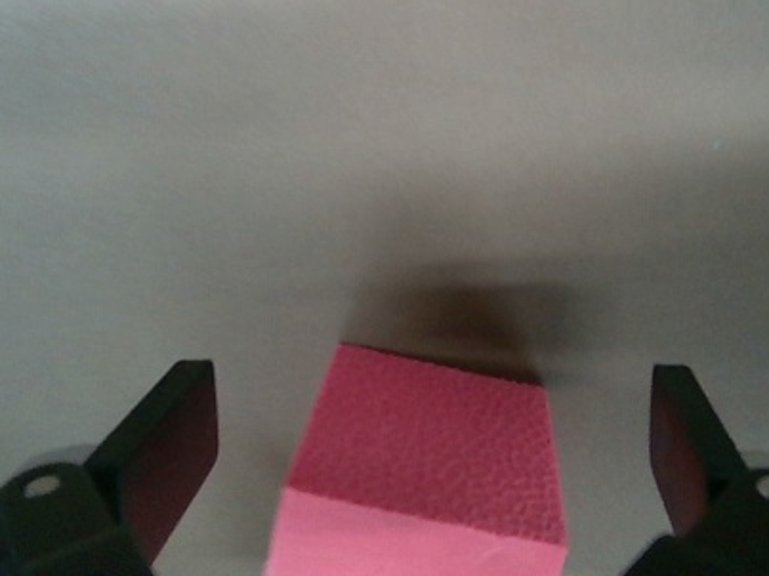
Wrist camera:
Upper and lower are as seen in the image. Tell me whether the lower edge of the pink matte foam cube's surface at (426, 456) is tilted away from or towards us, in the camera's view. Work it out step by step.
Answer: Normal (right, down, forward): (0.17, -0.88, -0.45)
Result: Towards us
